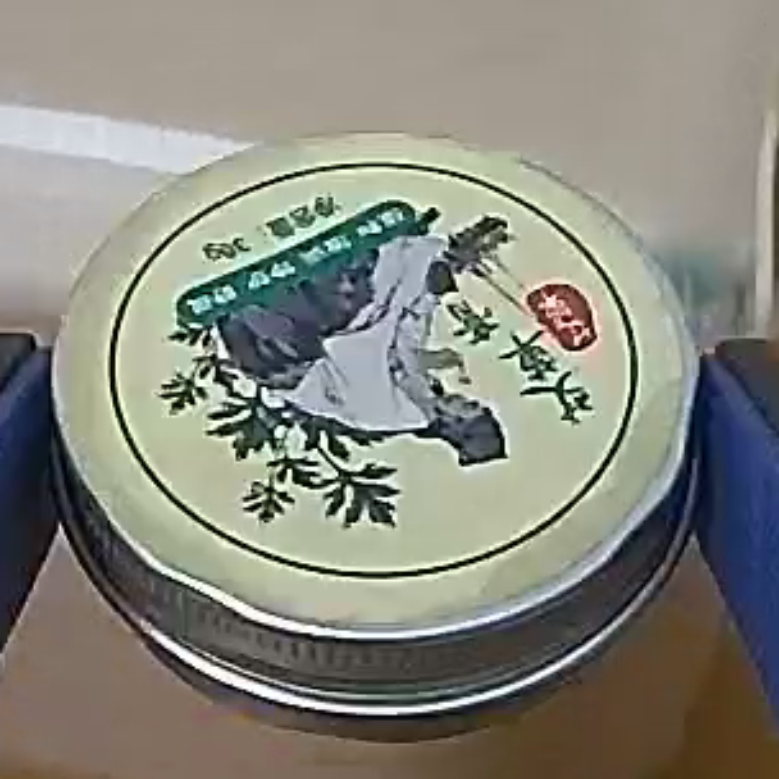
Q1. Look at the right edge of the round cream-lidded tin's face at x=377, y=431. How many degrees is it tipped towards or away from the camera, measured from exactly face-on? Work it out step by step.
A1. Normal (right, down, forward): (0.03, -0.56, -0.83)
Result: Away by 2 degrees

